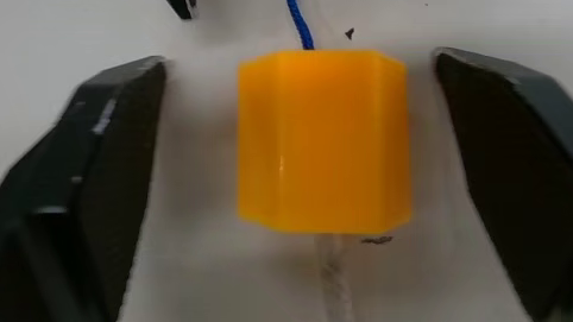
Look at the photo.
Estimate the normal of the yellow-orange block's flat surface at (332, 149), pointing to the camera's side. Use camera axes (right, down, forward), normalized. (0.00, 0.06, -1.00)
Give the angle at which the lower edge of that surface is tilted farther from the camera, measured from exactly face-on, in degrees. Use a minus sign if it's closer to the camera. 2
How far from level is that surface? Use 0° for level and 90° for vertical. 2 degrees
